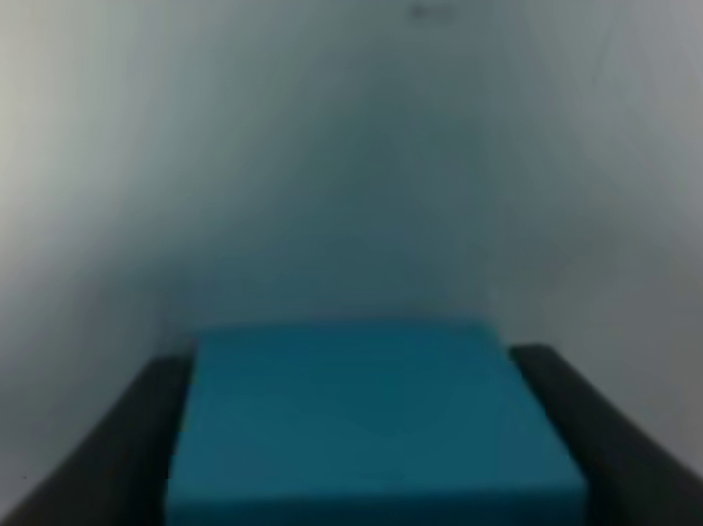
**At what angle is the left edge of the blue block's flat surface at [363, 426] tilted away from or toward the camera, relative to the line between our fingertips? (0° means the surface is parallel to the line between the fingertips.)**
0 degrees

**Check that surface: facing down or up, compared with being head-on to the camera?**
up

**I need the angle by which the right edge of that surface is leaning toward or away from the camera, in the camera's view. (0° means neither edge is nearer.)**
away by 4 degrees

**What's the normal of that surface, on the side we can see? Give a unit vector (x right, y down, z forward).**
x=0.03, y=-0.88, z=-0.47

